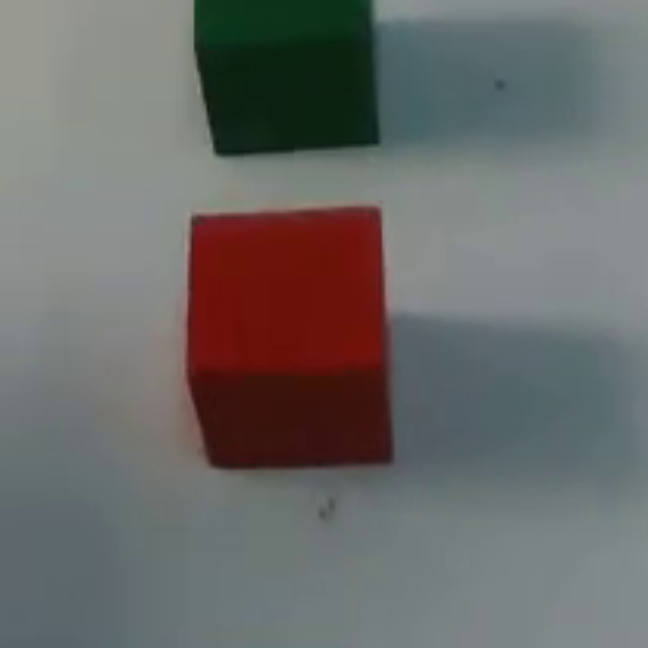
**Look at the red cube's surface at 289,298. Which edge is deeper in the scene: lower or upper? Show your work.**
Normal (right, down, forward): x=-0.07, y=-0.53, z=-0.84
Result: Upper.

